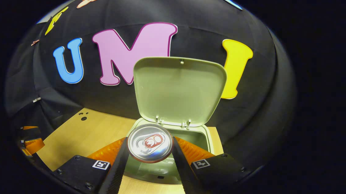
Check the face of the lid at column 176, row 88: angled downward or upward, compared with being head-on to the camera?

Down

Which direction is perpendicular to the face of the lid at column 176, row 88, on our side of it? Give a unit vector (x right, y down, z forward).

[-0.08, 0.52, -0.85]

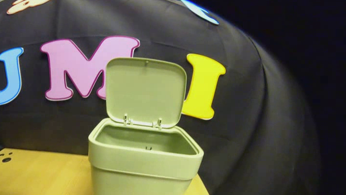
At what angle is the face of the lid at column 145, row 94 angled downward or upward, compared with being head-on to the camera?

Down by 6 deg

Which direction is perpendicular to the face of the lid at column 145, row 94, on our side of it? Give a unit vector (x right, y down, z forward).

[0.20, 0.13, -0.97]

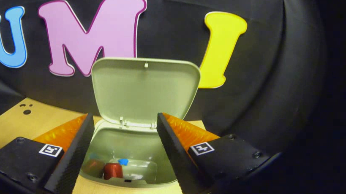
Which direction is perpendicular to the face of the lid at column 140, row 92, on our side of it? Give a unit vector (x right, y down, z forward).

[0.10, 0.64, -0.76]

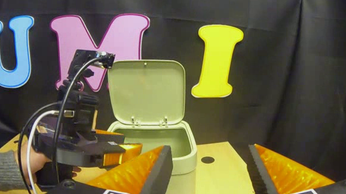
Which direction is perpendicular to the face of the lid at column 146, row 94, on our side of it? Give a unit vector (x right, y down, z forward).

[0.05, 0.38, -0.92]

